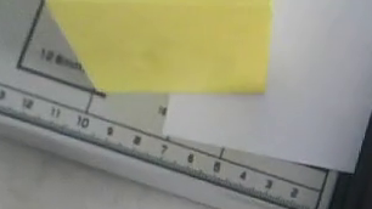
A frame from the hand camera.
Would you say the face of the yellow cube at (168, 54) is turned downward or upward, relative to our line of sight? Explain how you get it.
Normal (right, down, forward): (0.00, 0.93, -0.38)
Result: down
